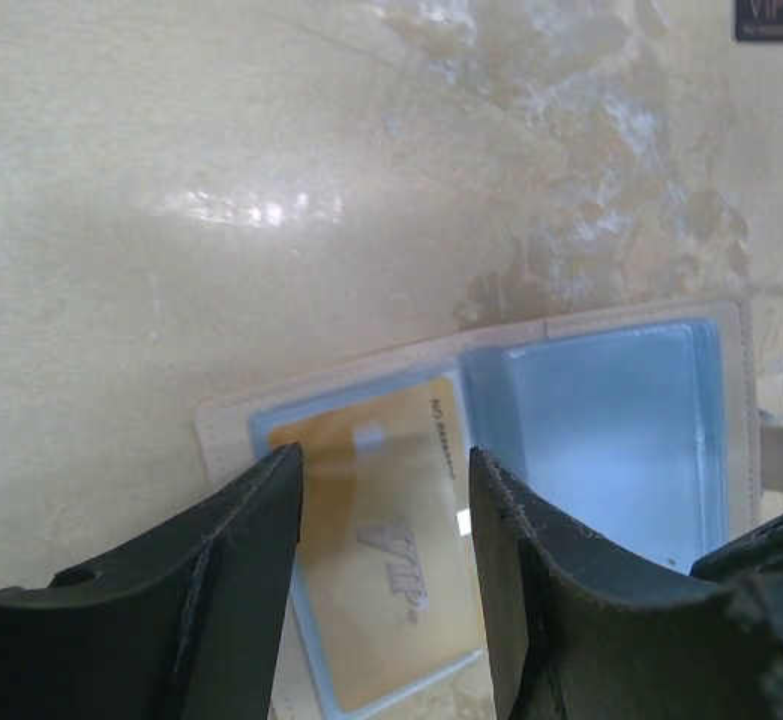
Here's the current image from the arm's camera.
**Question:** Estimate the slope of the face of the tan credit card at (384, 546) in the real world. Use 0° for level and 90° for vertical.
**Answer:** 1 degree

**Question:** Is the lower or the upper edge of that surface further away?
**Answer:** lower

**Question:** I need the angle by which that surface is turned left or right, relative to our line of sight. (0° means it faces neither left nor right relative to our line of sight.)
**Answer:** 23 degrees right

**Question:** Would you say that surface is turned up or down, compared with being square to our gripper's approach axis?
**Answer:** up

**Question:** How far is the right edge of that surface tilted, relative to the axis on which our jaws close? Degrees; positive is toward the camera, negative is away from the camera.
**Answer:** -23

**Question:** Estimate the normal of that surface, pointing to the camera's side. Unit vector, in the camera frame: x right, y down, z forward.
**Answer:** (0.36, 0.16, -0.92)

